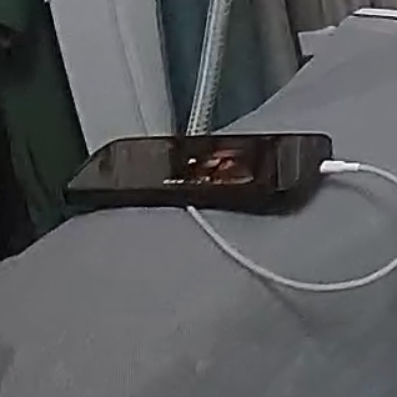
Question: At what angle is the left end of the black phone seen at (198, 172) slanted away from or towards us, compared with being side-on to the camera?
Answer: away from us by 28 deg

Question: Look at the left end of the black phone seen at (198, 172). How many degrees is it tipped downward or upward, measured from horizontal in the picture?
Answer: upward by 1 deg

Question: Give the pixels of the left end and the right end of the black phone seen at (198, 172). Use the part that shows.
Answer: (65, 172) and (332, 175)

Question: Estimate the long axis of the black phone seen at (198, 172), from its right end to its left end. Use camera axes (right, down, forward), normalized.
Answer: x=-0.89, y=-0.03, z=0.46

